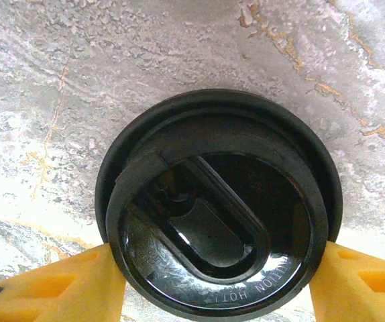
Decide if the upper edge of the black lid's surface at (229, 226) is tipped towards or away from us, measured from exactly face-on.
towards us

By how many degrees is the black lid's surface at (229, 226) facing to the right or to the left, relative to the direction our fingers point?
to the left by 2 deg

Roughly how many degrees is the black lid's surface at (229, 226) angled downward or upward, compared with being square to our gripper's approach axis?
upward by 6 deg

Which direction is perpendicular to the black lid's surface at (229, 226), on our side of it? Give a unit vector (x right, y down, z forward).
[-0.12, 0.34, -0.93]

